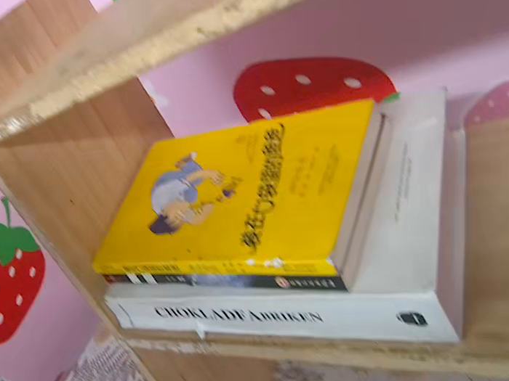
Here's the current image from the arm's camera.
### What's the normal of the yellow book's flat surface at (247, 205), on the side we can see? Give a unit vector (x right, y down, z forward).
[-0.45, -0.70, -0.56]

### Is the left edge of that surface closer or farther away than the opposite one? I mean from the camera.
farther away

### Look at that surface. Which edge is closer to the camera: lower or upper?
the lower edge

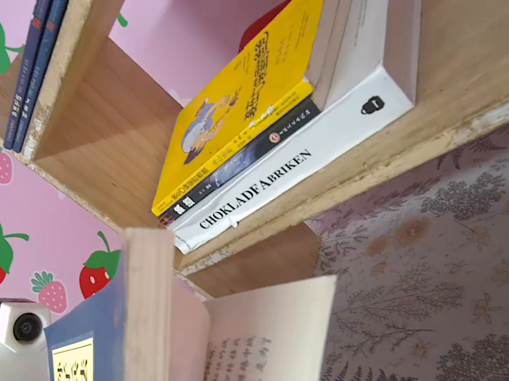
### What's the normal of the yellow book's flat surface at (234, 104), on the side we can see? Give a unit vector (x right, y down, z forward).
[-0.69, -0.57, -0.45]

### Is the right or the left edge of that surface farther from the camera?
the left edge

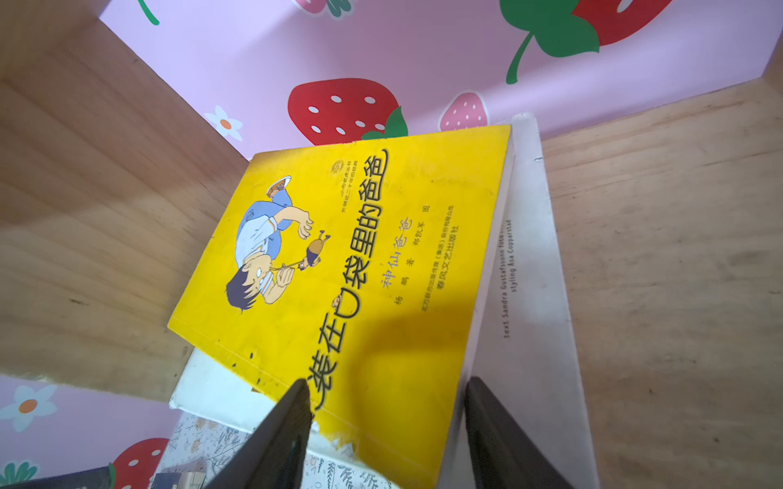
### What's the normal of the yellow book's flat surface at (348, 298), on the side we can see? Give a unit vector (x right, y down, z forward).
[-0.46, -0.43, -0.78]

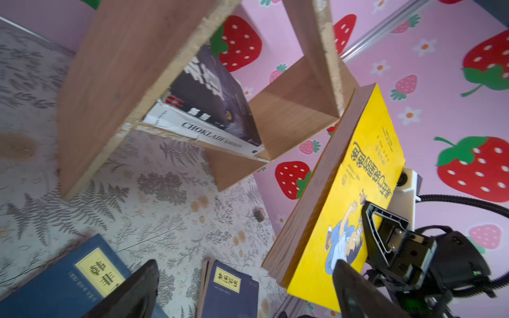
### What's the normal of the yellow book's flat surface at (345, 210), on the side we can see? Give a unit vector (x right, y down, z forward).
[0.60, 0.07, -0.80]

